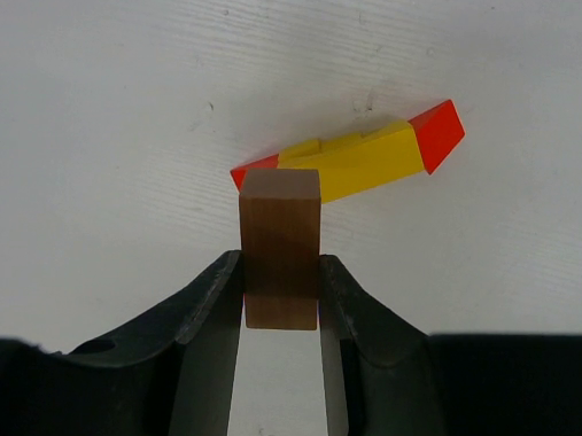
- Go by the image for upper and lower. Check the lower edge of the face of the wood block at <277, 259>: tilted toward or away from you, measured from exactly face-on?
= away from me
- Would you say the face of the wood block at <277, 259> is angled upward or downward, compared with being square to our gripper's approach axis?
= upward
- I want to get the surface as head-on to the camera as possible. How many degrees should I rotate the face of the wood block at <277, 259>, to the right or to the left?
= turn it to the right by 5°
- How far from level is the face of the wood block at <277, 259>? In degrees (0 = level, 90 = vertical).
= 4°
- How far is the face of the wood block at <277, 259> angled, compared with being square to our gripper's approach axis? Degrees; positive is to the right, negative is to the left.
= -1
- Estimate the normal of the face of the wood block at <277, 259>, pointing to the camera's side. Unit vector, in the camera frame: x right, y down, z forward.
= [-0.04, 0.43, -0.90]
